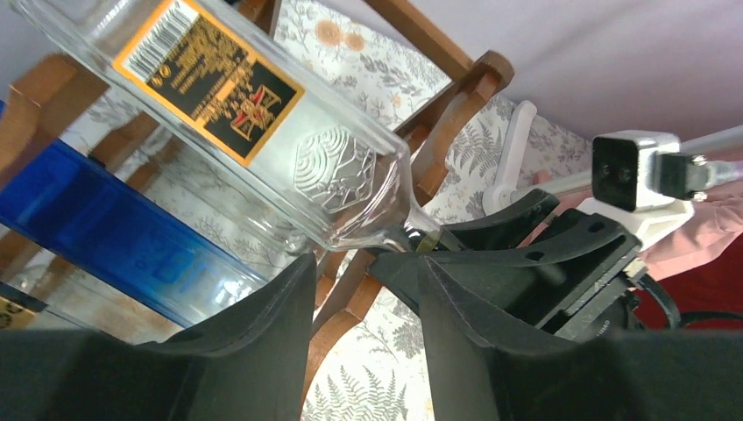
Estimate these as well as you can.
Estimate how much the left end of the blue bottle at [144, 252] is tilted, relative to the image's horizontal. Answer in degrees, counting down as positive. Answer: -32
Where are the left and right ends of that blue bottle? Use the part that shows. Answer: [17, 173] and [244, 314]
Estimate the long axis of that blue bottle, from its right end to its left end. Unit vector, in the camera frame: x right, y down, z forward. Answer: [-0.72, -0.61, -0.33]
